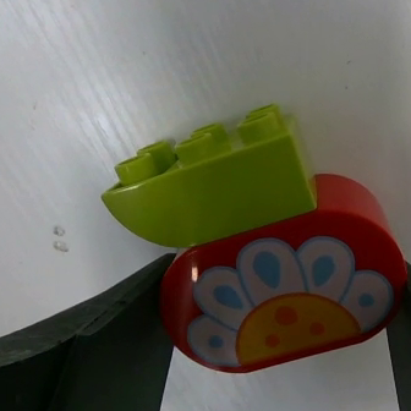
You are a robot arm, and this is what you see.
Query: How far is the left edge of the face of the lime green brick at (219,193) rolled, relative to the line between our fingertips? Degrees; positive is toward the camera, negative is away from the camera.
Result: 1
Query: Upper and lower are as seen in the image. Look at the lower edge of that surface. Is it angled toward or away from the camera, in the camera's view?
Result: away from the camera
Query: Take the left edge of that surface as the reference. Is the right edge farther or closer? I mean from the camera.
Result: closer
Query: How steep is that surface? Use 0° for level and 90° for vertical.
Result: 2°
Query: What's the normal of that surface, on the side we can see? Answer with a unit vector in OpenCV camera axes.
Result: [-0.17, 0.35, -0.92]
